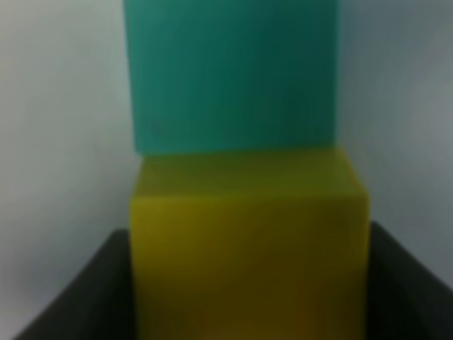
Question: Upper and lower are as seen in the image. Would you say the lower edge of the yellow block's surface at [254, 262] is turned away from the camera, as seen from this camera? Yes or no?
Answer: Yes

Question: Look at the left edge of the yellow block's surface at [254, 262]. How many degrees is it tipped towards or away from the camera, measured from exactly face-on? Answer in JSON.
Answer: {"direction": "towards", "degrees": 3}

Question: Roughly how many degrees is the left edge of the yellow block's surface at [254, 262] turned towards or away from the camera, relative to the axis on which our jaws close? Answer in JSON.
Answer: {"direction": "away", "degrees": 2}

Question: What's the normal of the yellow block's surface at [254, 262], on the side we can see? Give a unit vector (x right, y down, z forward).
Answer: x=0.01, y=0.24, z=-0.97

